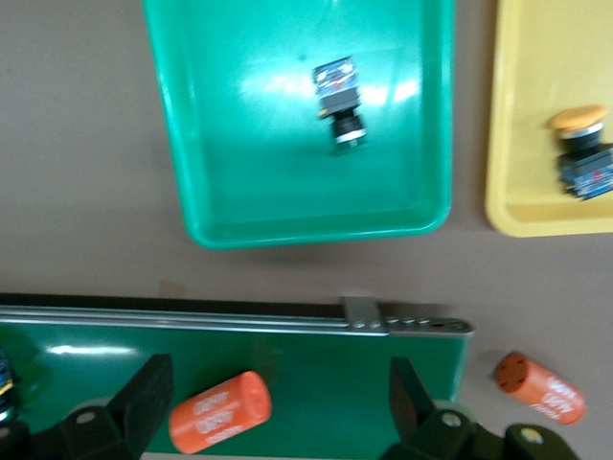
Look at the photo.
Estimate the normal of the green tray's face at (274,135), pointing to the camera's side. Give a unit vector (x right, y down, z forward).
(-0.03, 0.29, -0.96)
